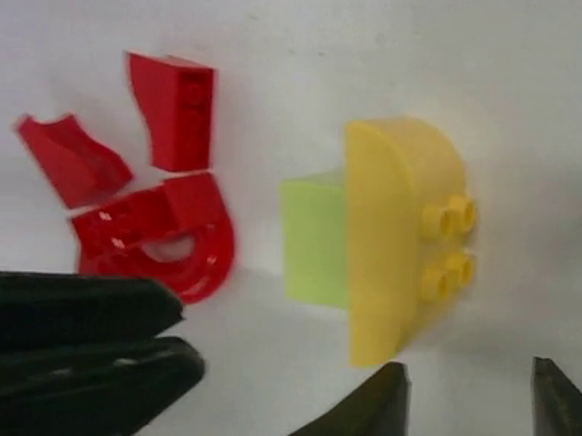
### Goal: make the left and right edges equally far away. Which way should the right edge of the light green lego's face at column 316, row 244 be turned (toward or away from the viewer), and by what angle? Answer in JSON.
{"turn": "away", "degrees": 39}

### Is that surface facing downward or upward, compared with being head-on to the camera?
Down

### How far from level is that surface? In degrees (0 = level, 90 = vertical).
3°

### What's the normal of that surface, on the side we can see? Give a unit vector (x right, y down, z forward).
[-0.64, 0.20, -0.74]

